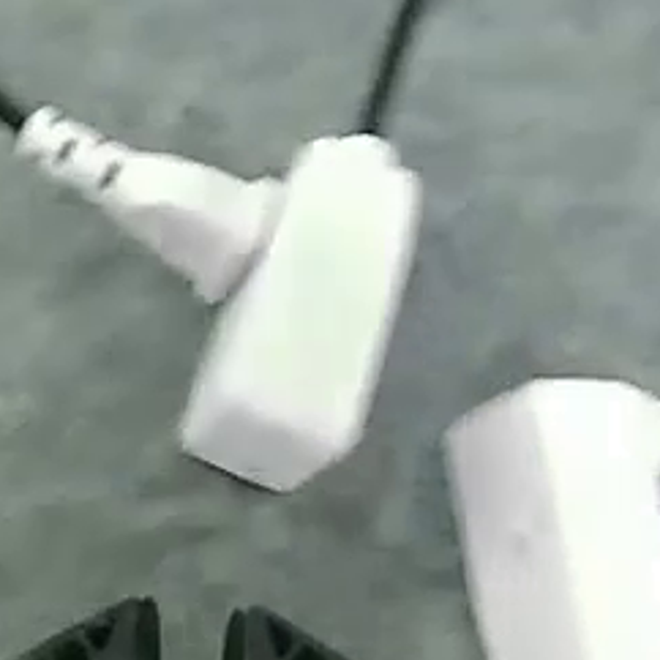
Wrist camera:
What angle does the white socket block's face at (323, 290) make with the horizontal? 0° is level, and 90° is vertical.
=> 16 deg
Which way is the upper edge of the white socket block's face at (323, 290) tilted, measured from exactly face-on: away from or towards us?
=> away
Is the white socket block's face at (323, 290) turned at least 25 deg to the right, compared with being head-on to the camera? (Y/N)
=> N
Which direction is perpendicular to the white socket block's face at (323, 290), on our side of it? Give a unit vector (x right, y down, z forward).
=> x=0.27, y=-0.10, z=-0.96
